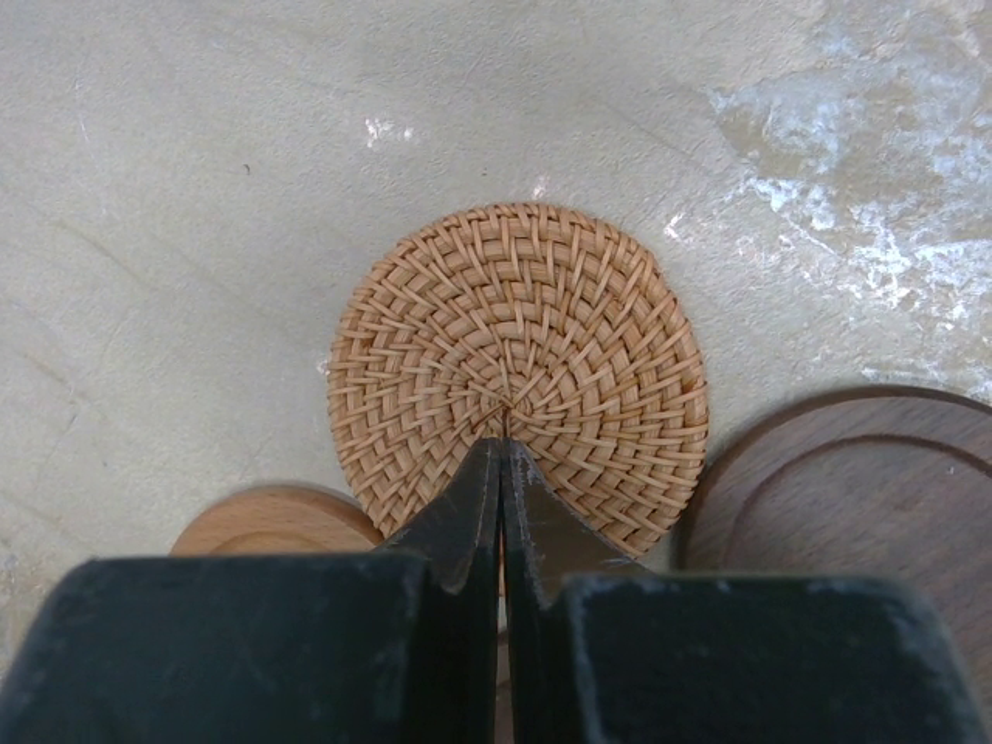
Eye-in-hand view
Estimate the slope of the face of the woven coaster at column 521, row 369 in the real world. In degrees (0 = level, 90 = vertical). 2 degrees.
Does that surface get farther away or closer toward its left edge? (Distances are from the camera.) Farther away.
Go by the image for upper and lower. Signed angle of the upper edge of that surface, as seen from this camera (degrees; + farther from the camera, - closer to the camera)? -4
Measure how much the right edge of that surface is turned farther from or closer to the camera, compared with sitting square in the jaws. Closer to the camera by 11 degrees.
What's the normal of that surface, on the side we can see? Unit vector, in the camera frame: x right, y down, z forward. [-0.21, 0.07, -0.98]
